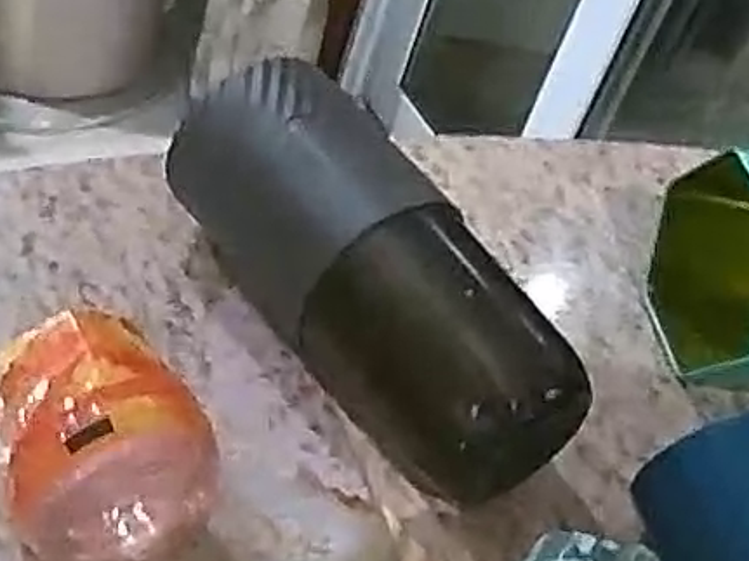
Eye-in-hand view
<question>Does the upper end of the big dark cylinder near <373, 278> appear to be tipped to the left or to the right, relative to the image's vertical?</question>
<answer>to the left</answer>
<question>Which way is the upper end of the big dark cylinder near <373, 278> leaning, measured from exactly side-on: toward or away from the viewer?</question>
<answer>away from the viewer</answer>
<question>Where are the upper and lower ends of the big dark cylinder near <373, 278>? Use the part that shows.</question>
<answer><215, 79> and <524, 483></answer>
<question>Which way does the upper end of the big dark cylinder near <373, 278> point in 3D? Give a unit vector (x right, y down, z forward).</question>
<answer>x=-0.54, y=-0.74, z=0.40</answer>
